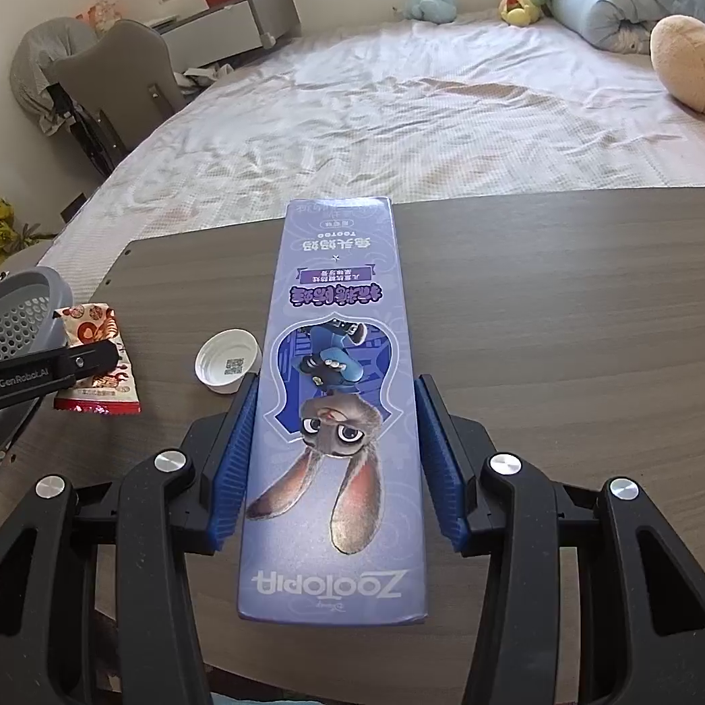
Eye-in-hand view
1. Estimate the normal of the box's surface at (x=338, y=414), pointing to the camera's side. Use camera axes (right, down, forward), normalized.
x=-0.07, y=-0.54, z=-0.84
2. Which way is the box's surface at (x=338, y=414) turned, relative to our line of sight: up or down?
Up
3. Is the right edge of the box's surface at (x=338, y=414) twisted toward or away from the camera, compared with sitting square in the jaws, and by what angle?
Toward by 6 degrees
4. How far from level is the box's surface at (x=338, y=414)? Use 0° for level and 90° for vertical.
10 degrees
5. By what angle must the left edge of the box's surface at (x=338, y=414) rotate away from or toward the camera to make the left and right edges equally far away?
Turn it toward the camera by 6 degrees
